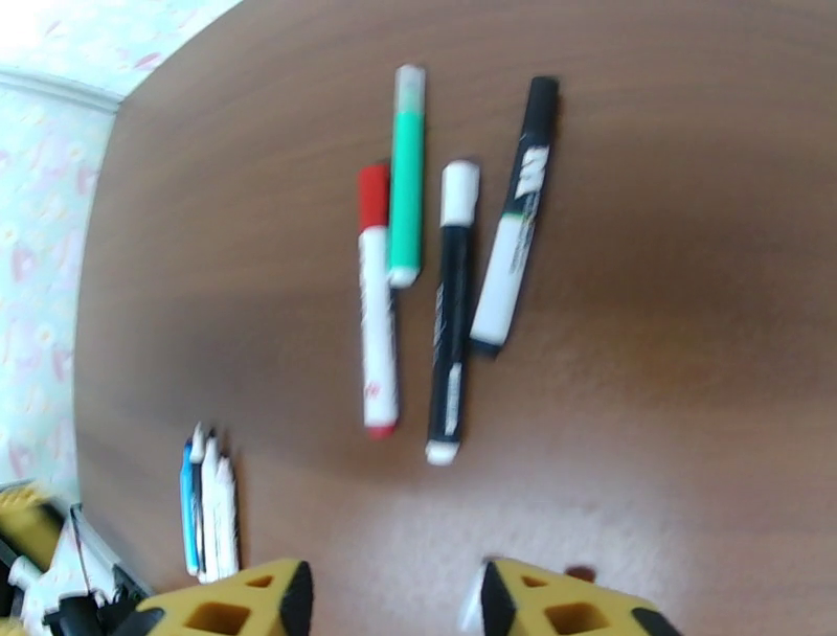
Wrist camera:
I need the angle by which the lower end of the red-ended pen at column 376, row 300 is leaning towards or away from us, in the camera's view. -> 11 degrees towards
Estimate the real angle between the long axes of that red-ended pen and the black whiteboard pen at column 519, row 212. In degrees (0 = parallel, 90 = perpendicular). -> 21 degrees
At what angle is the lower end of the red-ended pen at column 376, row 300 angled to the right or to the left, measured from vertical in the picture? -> 3 degrees right
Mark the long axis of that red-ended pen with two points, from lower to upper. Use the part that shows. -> column 384, row 438 and column 369, row 164
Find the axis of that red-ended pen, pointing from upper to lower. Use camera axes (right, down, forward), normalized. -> (0.06, 0.99, -0.13)
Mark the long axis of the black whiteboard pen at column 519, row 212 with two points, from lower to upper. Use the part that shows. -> column 482, row 352 and column 549, row 76
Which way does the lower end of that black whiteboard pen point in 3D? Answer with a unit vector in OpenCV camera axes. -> (-0.27, 0.96, 0.04)
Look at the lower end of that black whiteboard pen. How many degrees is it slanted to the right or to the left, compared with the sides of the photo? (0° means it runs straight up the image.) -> 14 degrees left
